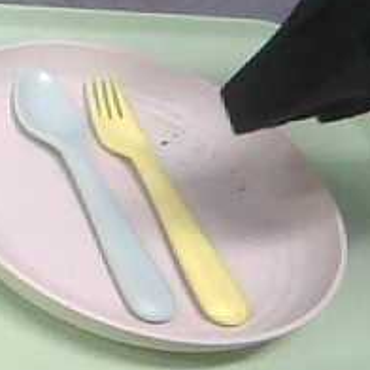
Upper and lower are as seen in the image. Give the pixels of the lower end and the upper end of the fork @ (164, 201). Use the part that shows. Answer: (238, 324) and (92, 78)
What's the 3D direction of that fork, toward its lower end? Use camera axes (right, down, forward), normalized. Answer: [0.41, 0.67, -0.62]
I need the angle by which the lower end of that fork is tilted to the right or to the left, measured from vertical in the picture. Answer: Right by 31 degrees.
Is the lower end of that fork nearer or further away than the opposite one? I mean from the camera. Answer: Nearer.
